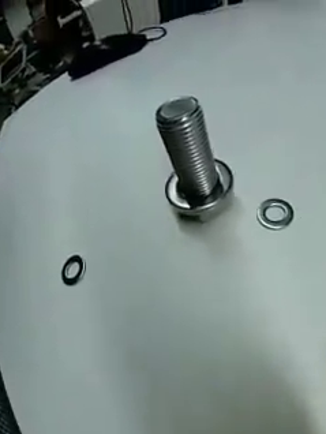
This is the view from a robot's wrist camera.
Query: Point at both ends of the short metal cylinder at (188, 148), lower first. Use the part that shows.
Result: (203, 198) and (173, 99)
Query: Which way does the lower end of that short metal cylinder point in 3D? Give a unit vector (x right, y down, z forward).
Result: x=0.33, y=0.56, z=0.76
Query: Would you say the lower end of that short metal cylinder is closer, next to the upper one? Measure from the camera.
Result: no
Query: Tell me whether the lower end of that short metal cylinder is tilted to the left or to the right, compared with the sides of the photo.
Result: right
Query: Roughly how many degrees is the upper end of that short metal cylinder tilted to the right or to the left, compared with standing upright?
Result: 1° right
